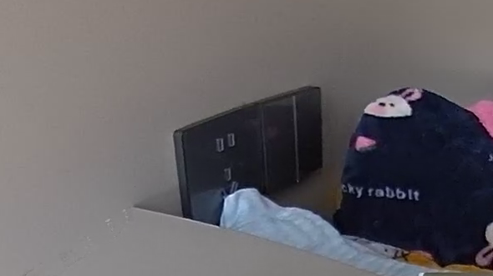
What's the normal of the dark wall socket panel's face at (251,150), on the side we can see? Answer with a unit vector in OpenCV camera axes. (0.77, 0.10, -0.63)
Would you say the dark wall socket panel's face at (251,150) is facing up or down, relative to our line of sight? Down.
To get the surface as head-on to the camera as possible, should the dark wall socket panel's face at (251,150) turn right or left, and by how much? Turn it 52° left.
